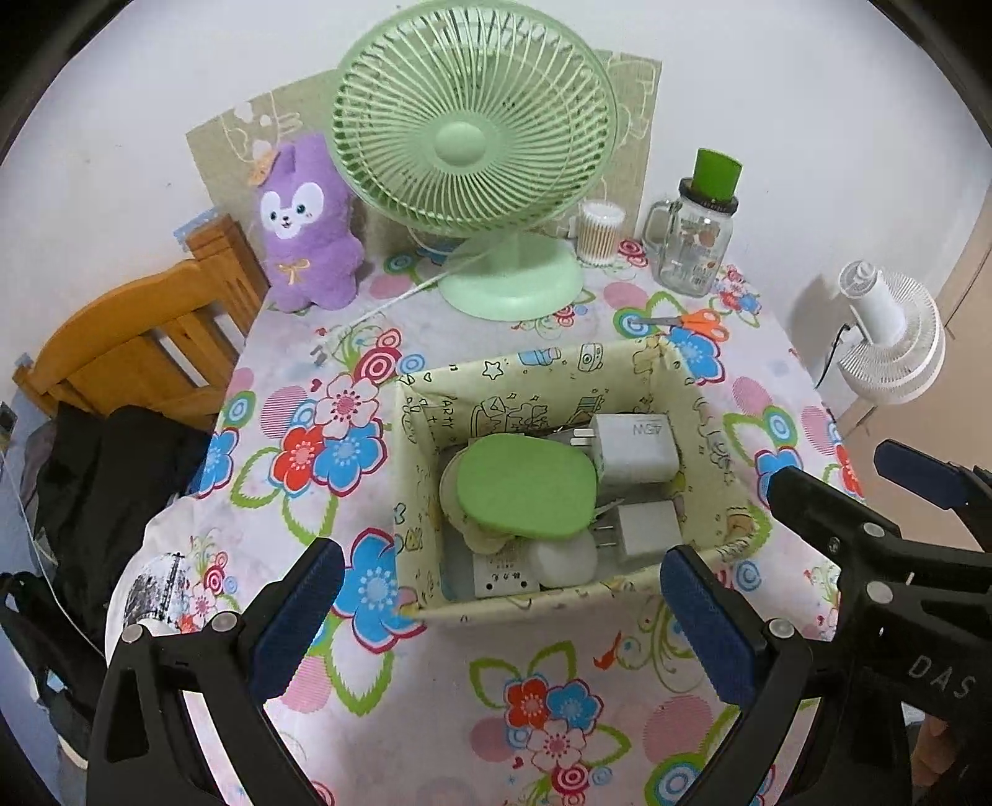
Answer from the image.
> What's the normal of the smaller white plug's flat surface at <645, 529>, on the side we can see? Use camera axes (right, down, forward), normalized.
(0.00, -0.62, -0.78)
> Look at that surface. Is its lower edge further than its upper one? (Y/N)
N
